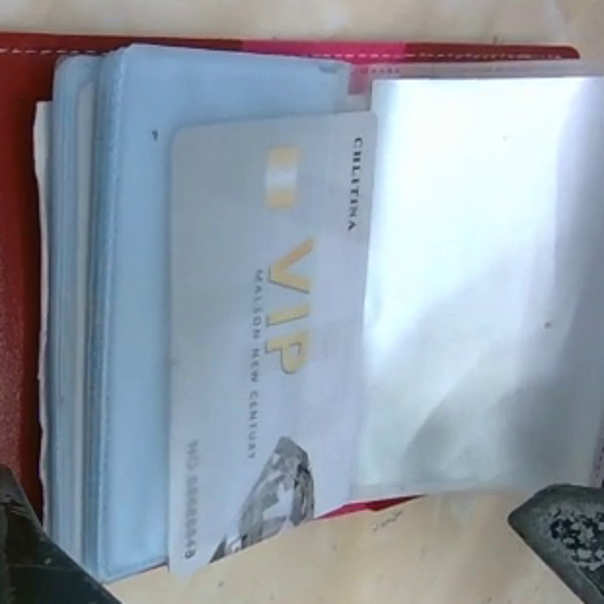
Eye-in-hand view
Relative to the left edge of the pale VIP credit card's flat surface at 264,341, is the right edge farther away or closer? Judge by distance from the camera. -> Farther away.
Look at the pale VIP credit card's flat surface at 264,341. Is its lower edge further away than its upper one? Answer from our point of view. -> Yes.
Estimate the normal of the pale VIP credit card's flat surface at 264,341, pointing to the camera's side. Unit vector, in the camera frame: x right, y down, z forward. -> x=0.73, y=0.16, z=-0.66
